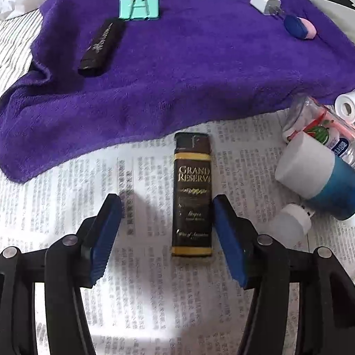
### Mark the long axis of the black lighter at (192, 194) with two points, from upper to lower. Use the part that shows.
(191, 131) and (191, 257)

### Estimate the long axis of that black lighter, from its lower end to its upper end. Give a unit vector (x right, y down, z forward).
x=0.01, y=-0.96, z=0.29

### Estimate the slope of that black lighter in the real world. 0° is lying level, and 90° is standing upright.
2 deg

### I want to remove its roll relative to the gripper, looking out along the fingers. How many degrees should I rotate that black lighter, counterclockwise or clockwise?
turn it counterclockwise by 2 deg

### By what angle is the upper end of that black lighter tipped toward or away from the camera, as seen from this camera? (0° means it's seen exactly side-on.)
away from the camera by 14 deg

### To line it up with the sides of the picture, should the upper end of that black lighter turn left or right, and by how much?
0 deg

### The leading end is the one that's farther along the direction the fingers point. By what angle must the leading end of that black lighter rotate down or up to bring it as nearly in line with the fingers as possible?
turn it down by 49 deg

